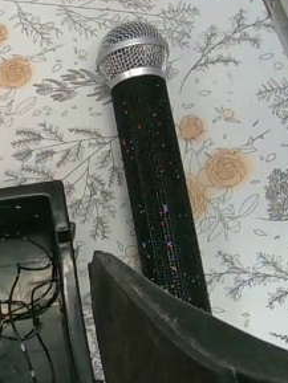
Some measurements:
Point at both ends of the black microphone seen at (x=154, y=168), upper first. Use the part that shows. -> (x=127, y=23) and (x=180, y=314)
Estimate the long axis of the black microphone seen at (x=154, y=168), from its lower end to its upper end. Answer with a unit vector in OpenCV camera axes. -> [-0.17, -0.97, 0.19]
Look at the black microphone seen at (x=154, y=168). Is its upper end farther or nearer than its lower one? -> farther
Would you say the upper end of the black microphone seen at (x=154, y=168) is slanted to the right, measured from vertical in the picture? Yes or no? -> no
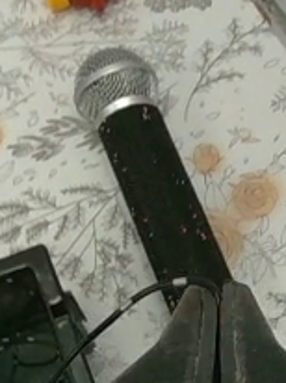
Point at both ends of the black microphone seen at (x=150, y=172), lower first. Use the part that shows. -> (x=198, y=292) and (x=102, y=49)
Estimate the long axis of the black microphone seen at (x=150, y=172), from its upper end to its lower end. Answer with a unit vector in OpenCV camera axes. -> [0.34, 0.87, -0.36]
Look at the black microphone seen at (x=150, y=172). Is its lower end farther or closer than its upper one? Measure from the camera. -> closer
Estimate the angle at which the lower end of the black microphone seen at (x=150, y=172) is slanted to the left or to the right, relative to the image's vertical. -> 22° to the right
